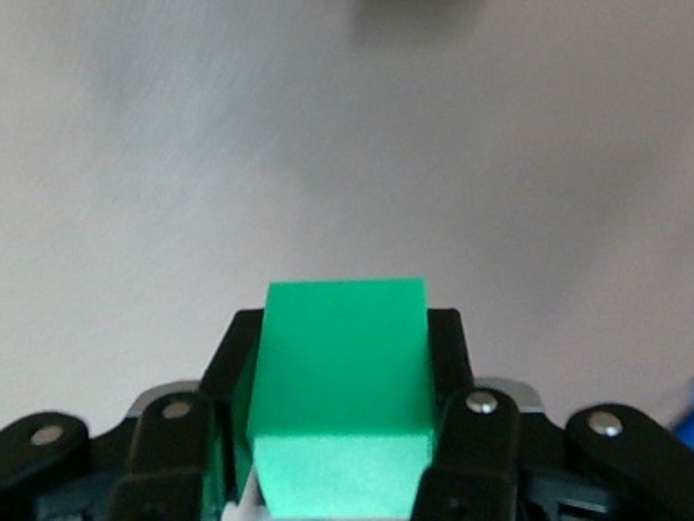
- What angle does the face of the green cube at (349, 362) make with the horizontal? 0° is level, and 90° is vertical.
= 84°
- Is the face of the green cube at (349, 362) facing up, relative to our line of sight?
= yes
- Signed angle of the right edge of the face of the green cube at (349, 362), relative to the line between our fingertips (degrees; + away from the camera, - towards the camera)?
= 0
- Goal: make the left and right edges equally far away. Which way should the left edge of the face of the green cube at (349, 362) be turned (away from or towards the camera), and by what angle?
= turn it towards the camera by 3°
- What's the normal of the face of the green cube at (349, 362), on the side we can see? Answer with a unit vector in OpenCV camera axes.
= (-0.04, -0.70, -0.71)
